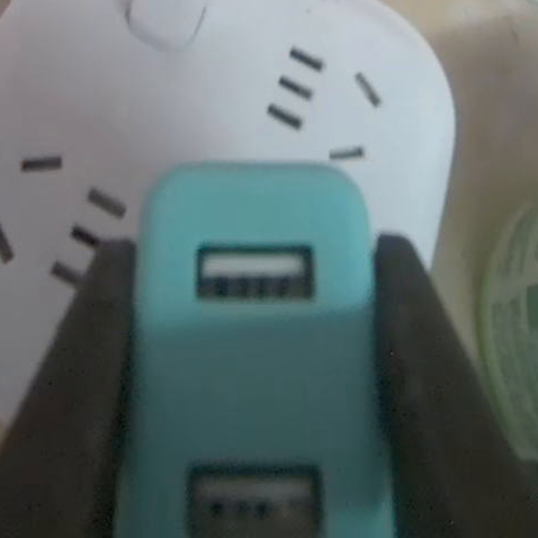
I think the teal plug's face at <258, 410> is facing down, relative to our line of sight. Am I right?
Yep

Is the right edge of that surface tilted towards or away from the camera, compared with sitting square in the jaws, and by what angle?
0 degrees

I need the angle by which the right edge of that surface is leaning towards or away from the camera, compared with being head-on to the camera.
Away from the camera by 1 degree

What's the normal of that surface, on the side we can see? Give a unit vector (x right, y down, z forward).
(0.03, 0.12, -0.99)

